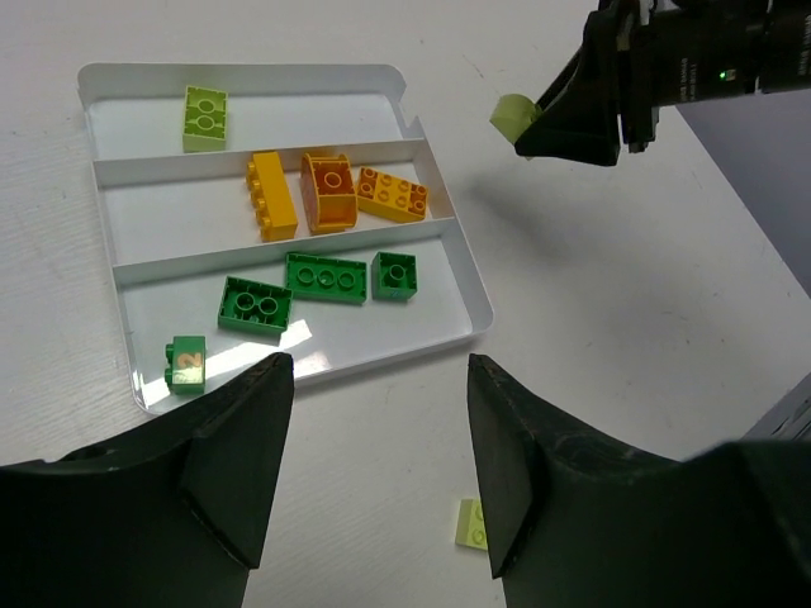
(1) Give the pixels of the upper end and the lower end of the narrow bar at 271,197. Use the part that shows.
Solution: 258,152 and 283,240
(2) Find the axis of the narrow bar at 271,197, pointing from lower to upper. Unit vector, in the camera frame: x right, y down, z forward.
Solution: [-0.31, -0.93, 0.20]
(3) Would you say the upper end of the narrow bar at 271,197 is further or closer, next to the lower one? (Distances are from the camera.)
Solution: further
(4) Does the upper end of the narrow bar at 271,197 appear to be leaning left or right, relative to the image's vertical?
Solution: left
